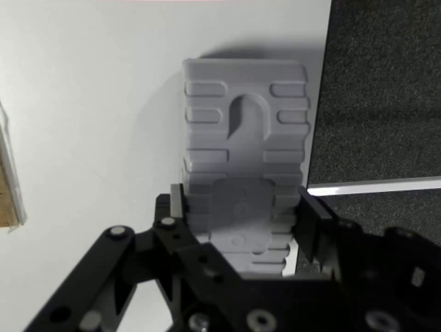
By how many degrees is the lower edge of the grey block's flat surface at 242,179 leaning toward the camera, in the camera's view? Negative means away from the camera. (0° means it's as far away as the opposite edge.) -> -19
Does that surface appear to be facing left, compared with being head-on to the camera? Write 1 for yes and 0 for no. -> 0
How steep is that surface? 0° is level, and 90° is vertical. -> 8°.
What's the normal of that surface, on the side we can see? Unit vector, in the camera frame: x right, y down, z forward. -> x=0.17, y=0.27, z=-0.95
